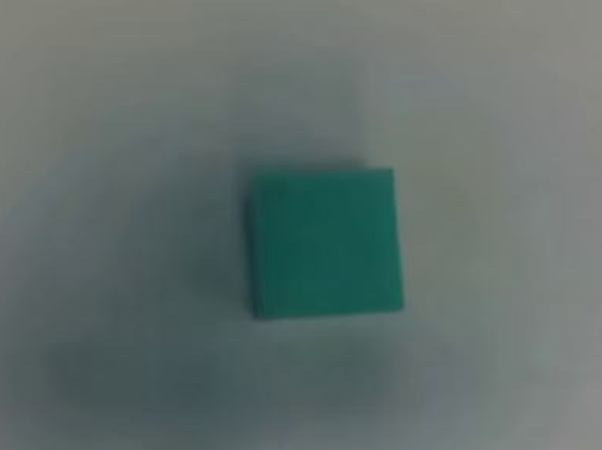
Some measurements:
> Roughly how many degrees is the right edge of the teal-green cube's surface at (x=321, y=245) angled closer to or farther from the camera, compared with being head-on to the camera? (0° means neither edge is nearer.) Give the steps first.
Normal (right, down, forward): (0.08, -0.13, -0.99)
Result: farther from the camera by 6 deg
